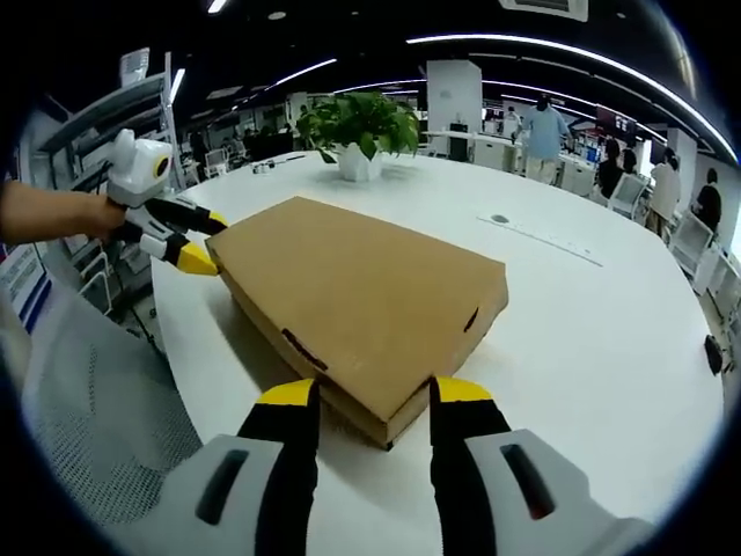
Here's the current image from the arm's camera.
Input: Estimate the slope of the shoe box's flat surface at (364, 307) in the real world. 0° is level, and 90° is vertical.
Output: 1°.
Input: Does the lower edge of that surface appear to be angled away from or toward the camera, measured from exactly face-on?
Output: Toward the camera.
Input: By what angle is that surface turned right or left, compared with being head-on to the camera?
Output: 7° left.
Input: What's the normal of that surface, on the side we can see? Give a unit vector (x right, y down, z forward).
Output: x=-0.07, y=-0.78, z=-0.62
